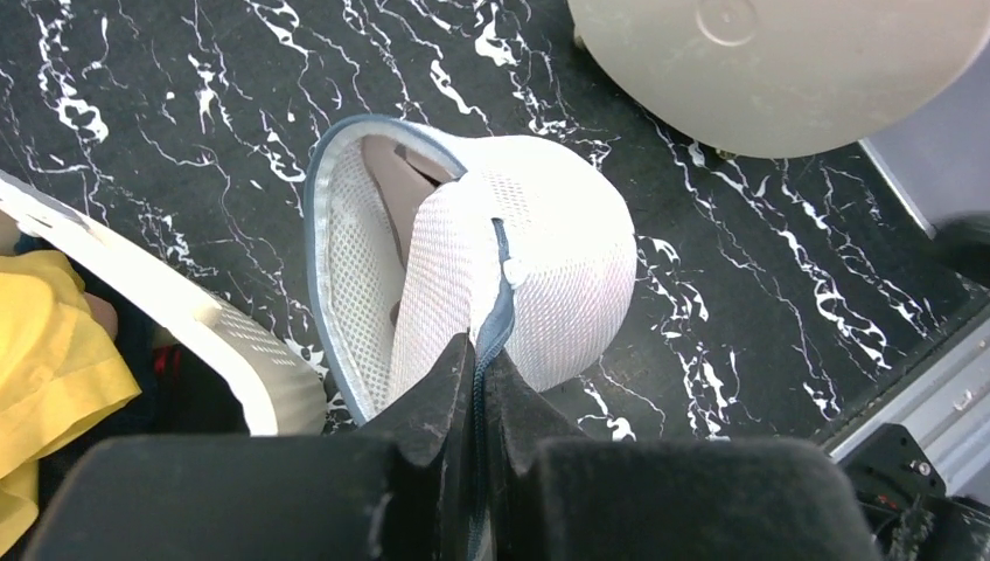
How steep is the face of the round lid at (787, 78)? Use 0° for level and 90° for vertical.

89 degrees.

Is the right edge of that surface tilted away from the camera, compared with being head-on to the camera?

No.

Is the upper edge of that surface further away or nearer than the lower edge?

Nearer.

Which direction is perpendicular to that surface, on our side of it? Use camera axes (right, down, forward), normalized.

(-0.60, 0.78, -0.17)

